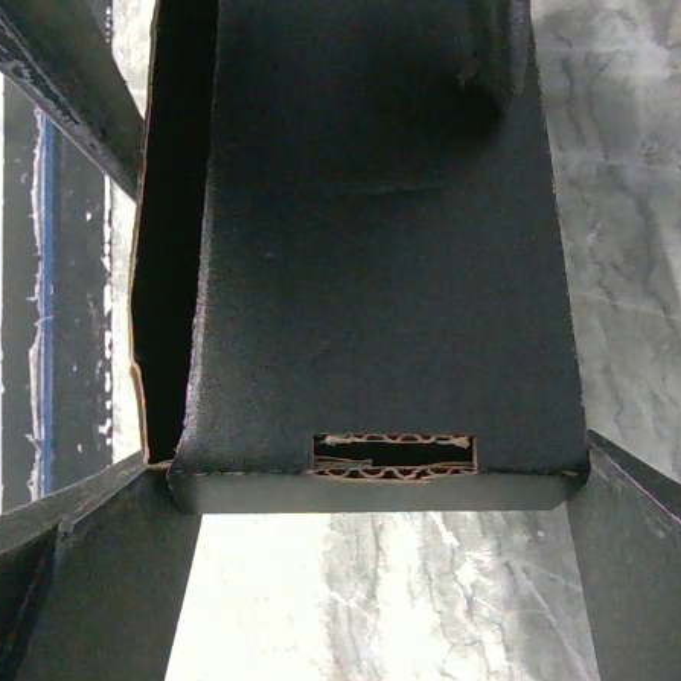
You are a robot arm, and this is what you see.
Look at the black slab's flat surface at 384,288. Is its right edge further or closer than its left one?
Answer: Further.
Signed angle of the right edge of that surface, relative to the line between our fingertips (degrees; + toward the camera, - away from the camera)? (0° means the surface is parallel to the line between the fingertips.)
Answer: -11
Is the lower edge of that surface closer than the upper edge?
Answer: Yes.
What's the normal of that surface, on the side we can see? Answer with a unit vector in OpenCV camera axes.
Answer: (0.08, -0.37, -0.93)
